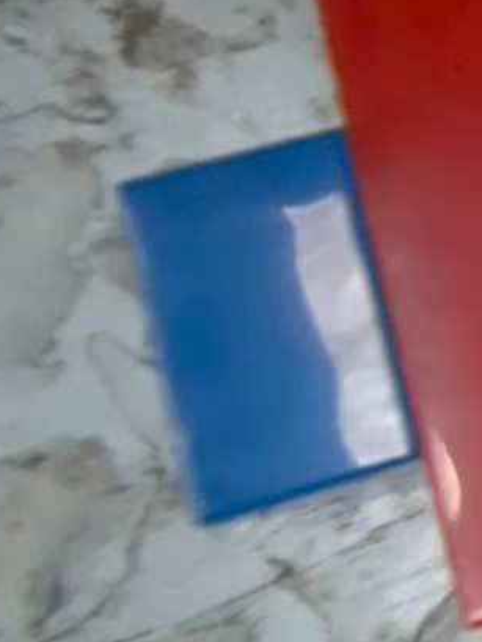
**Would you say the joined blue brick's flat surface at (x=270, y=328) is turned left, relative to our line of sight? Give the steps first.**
Normal (right, down, forward): (-0.57, -0.07, -0.82)
Result: Yes

